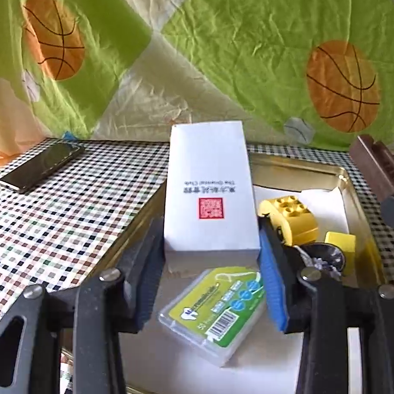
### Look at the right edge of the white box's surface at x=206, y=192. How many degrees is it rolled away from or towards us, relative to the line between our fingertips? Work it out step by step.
Normal (right, down, forward): x=-0.04, y=-0.50, z=-0.87
Line between the fingertips: x=1.00, y=0.01, z=-0.04
Result: Towards by 1 deg.

